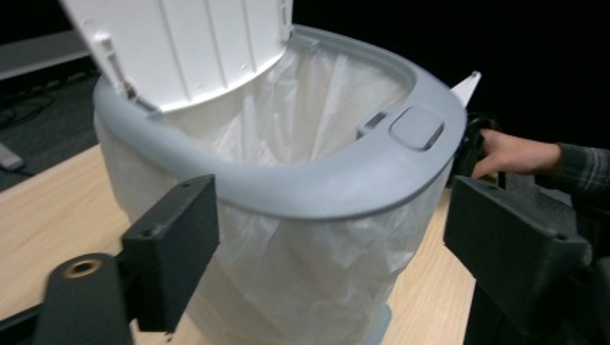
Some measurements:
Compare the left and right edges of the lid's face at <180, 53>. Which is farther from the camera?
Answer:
Right
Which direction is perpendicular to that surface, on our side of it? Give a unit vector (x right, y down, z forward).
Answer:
x=0.80, y=0.33, z=-0.50
